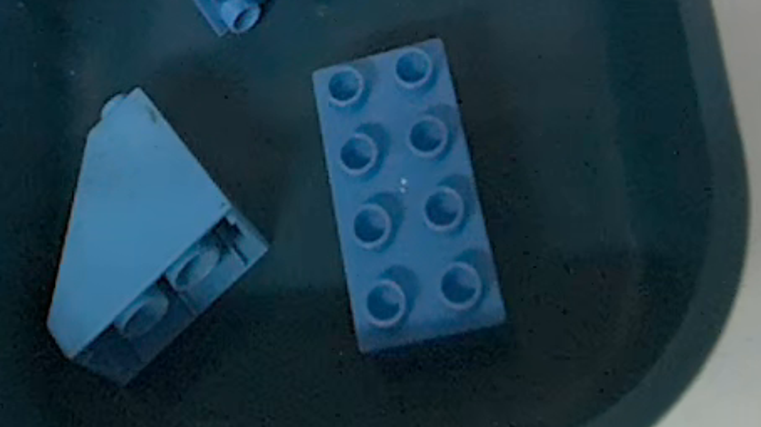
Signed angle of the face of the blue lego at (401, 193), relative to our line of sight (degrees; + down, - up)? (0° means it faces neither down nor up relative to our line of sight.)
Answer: -17
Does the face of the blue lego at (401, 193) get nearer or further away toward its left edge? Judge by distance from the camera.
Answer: further away
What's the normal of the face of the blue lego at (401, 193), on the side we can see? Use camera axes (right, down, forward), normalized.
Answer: x=-0.22, y=-0.27, z=-0.94
